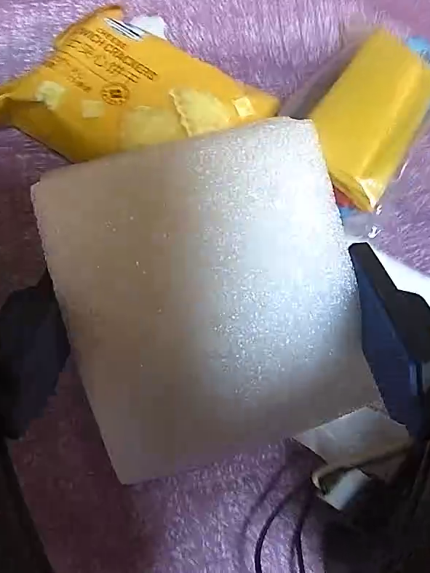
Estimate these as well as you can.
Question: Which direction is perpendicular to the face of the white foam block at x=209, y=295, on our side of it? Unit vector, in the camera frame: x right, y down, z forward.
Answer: (0.13, 0.10, -0.99)

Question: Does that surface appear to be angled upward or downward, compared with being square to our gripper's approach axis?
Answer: upward

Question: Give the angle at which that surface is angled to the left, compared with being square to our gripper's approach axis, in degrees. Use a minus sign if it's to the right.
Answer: -8

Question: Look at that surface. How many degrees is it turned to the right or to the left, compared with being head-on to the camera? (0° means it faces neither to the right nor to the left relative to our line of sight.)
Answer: to the right by 7°

